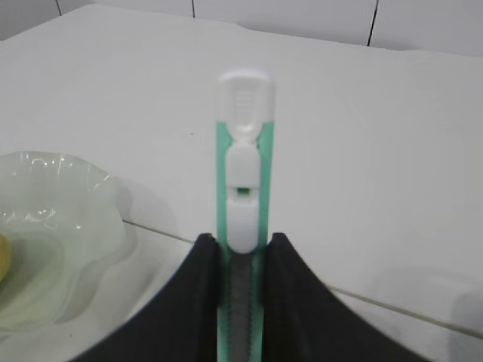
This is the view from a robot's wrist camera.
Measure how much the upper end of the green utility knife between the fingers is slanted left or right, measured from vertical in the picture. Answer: 1 degree right
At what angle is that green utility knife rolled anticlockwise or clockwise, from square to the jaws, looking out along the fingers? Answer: 0 degrees
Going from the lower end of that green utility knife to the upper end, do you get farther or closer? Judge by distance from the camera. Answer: closer
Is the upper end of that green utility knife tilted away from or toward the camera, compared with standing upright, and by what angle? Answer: 23 degrees away from the camera
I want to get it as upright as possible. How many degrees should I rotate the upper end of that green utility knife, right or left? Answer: turn it 1 degree left
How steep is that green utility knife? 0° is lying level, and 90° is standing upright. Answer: 67 degrees
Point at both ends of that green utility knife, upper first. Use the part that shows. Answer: x=245, y=70 and x=241, y=361
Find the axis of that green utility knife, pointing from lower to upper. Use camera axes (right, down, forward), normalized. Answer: x=0.01, y=-0.95, z=-0.32
